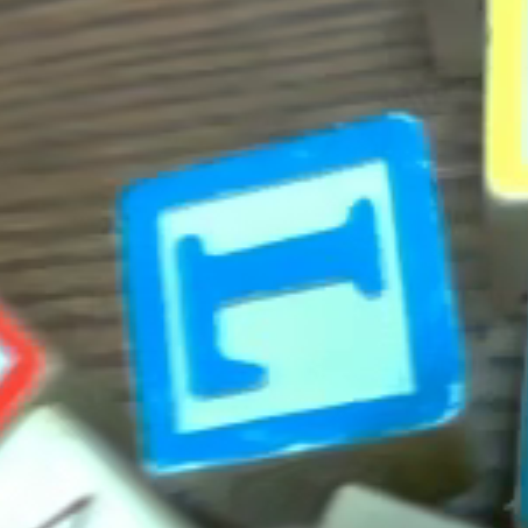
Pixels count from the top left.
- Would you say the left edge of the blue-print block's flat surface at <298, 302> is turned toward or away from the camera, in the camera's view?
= Away from the camera.
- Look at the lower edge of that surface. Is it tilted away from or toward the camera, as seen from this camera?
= Toward the camera.
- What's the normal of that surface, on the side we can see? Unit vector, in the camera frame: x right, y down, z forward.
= [-0.21, -0.38, -0.90]
